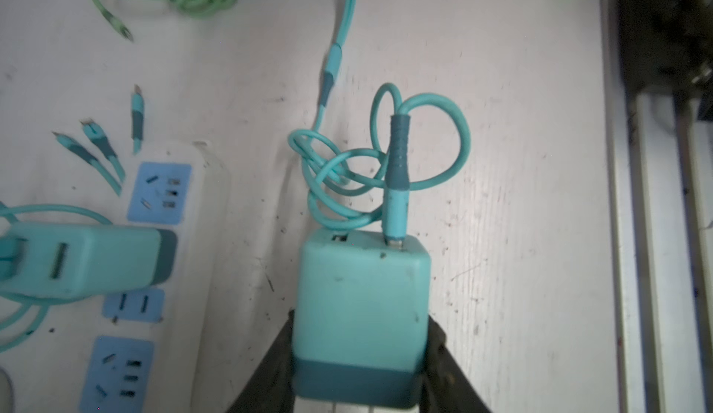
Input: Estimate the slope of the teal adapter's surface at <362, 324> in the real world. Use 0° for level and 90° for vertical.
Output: 14 degrees
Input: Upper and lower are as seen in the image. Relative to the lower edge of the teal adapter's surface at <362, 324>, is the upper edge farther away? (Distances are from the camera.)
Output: no
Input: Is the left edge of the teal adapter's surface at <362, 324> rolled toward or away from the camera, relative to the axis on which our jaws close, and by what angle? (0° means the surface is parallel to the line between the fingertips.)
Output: 3 degrees away from the camera
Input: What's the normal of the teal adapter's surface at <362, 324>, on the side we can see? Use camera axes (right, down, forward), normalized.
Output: [-0.04, 0.10, -0.99]
